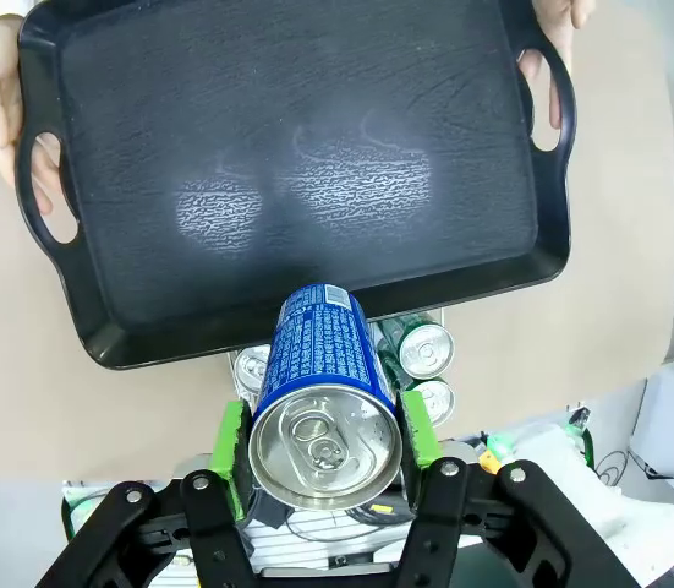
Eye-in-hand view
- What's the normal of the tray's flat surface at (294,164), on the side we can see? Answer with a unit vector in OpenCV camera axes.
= [0.12, 0.31, -0.94]
